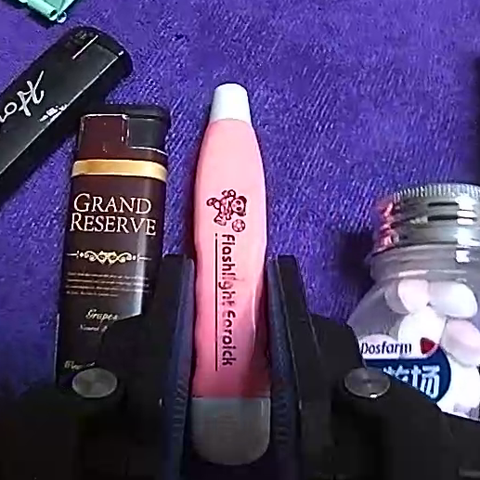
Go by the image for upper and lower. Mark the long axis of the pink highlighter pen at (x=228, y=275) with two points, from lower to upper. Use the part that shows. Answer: (x=228, y=464) and (x=228, y=84)
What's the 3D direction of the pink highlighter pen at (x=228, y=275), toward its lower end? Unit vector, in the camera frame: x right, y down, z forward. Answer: x=0.01, y=0.95, z=-0.31
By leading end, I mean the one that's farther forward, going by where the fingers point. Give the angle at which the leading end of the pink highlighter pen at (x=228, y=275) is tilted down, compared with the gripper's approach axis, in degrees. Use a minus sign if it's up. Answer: -46
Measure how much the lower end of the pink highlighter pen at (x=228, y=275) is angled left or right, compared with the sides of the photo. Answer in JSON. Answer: {"direction": "none", "degrees": 0}
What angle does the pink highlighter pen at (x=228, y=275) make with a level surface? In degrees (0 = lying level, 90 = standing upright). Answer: 0 degrees.
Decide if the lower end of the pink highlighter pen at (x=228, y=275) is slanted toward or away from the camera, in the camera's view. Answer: Toward.
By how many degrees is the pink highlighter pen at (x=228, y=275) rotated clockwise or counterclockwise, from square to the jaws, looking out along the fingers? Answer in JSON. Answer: {"direction": "none", "degrees": 0}
